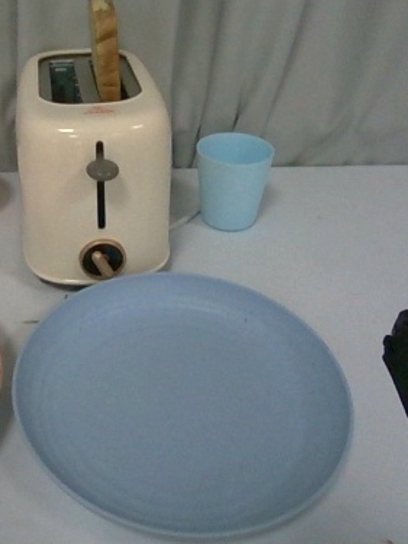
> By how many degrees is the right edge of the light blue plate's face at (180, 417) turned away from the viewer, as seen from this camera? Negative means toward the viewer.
5
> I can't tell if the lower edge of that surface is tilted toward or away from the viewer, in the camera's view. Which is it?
Toward
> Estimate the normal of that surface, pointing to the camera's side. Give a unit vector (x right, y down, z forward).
(0.08, -0.80, -0.60)
